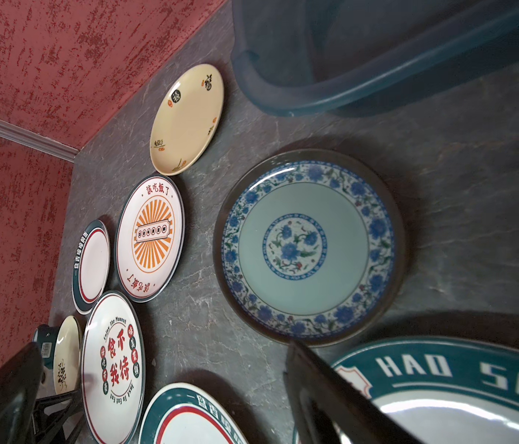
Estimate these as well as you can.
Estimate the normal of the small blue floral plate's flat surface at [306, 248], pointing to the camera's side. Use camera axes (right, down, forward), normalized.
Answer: [-0.52, -0.19, -0.83]
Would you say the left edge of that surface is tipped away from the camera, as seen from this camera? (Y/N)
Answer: Y
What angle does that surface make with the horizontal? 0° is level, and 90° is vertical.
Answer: 2°.
